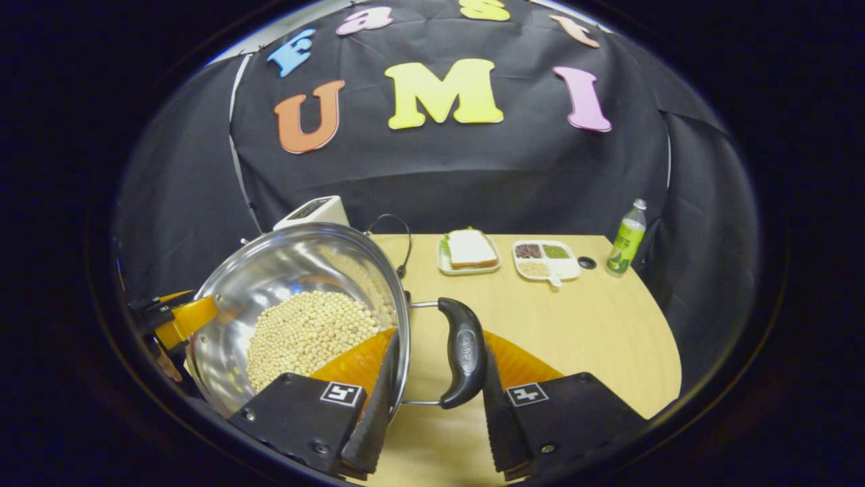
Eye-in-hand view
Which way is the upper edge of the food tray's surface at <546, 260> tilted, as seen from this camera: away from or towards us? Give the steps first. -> Normal (right, down, forward): x=-0.14, y=-0.83, z=-0.55
Result: Away
